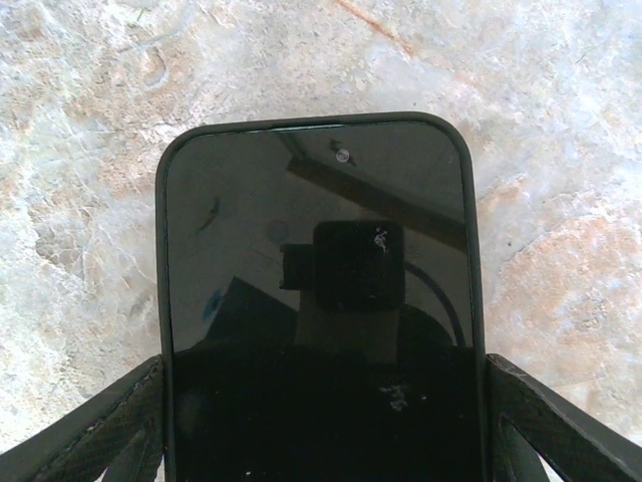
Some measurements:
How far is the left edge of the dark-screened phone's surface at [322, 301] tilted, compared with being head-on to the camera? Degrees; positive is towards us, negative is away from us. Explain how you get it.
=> Normal (right, down, forward): [0.03, -0.06, -1.00]
Result: 2
